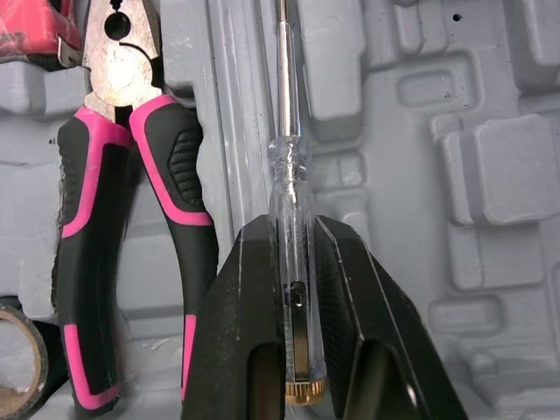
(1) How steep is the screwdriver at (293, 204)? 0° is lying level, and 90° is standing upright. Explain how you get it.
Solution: Ends: upper (281, 0); lower (305, 404)
Axis, lower to upper (right, down, forward): x=-0.05, y=-0.97, z=0.22
Up: x=-0.18, y=0.00, z=-0.98
Result: 12 degrees
